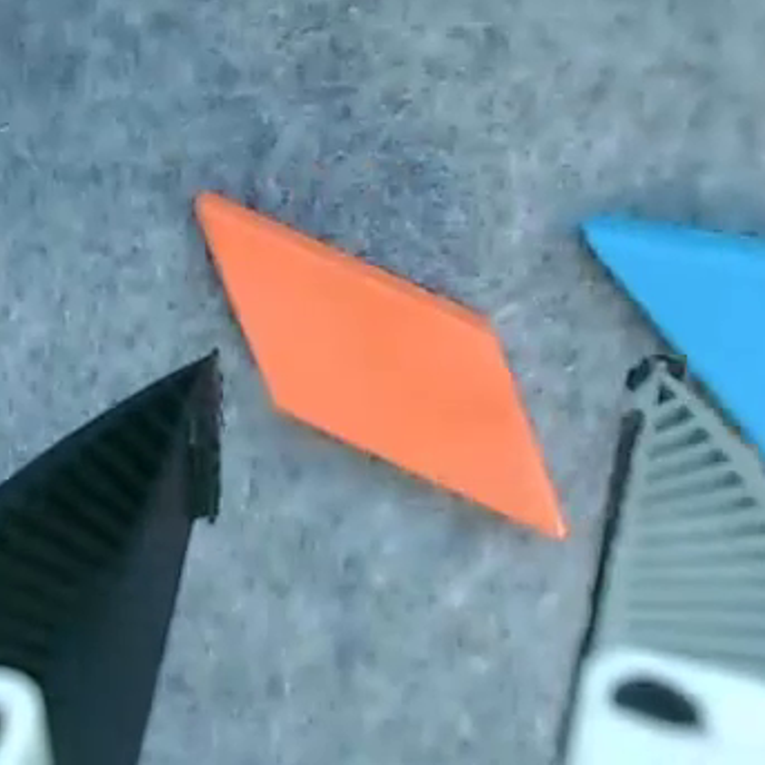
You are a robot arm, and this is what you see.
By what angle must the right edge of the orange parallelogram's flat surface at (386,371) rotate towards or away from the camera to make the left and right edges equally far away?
turn it away from the camera by 2°
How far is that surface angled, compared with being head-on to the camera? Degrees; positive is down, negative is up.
22
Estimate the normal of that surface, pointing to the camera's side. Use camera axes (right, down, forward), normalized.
[-0.03, 0.39, -0.92]
